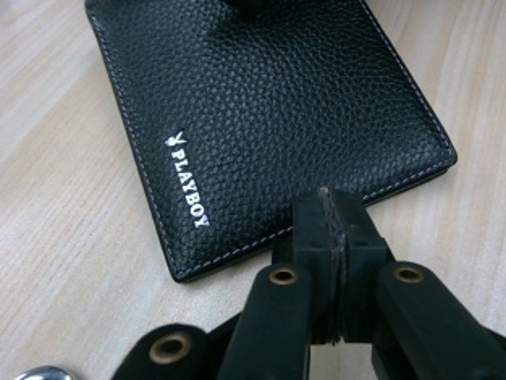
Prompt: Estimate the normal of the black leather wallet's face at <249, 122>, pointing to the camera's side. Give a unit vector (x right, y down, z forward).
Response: [-0.14, -0.35, -0.93]

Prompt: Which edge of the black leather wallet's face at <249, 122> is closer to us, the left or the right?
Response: right

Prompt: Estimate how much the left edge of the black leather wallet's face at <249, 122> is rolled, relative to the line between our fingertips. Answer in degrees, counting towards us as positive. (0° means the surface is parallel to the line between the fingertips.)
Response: -2

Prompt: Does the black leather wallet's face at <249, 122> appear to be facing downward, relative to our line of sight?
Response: no

